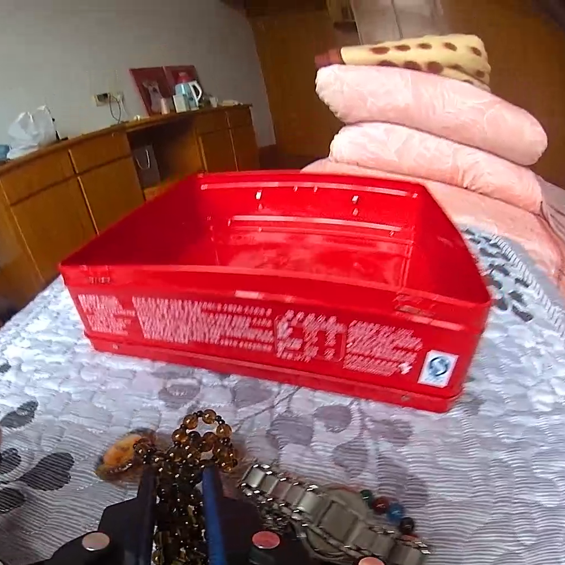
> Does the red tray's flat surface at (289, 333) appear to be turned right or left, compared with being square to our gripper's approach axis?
Left
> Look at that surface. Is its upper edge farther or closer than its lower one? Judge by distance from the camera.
Closer
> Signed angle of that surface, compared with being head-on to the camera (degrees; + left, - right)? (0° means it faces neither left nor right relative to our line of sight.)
16
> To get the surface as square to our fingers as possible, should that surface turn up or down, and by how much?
Turn it up by 35°
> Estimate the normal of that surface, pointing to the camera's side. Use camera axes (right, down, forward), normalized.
x=-0.22, y=0.47, z=-0.85
